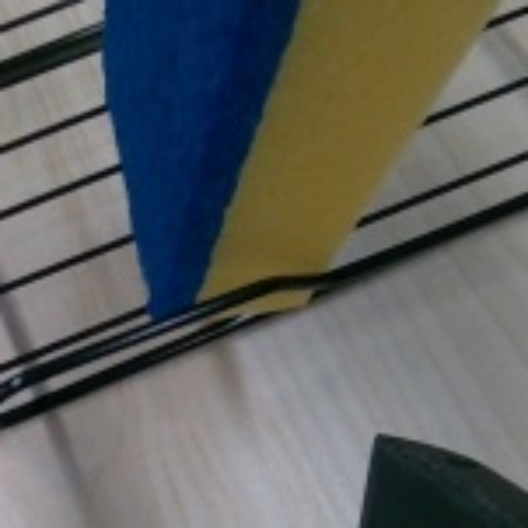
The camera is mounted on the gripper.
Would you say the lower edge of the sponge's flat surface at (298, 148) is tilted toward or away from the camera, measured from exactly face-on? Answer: away
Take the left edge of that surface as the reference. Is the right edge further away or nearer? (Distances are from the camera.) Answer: further away
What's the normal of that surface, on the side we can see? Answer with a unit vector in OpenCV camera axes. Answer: x=0.24, y=0.85, z=-0.48
